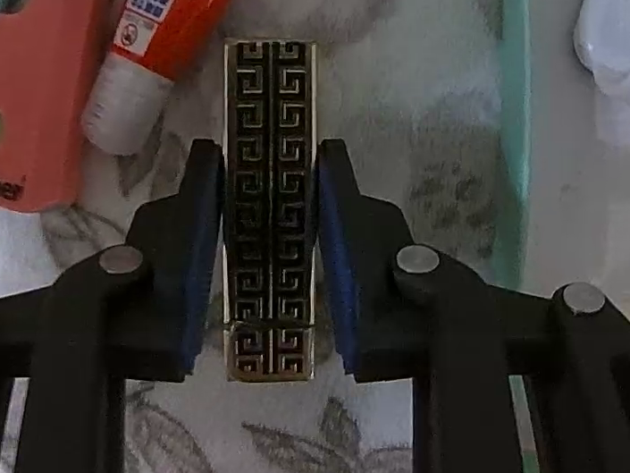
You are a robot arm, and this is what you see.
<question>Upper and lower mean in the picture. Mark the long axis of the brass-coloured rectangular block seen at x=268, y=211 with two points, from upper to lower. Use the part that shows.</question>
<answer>x=262, y=40 and x=274, y=381</answer>
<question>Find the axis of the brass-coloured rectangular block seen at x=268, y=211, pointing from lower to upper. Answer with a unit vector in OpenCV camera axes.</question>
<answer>(-0.03, -0.98, -0.19)</answer>
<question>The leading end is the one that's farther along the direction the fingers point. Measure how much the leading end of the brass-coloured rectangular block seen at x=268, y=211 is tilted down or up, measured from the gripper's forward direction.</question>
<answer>62 degrees up.</answer>
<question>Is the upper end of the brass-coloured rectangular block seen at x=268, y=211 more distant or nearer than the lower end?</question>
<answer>Nearer.</answer>
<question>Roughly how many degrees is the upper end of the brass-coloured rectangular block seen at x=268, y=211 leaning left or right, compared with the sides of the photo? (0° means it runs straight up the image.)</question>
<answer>2 degrees left.</answer>
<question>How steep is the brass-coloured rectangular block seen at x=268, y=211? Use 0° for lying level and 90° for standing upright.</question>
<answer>5 degrees.</answer>
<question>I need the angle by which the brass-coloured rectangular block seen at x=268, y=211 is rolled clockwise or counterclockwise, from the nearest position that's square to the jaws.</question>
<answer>2 degrees counterclockwise.</answer>
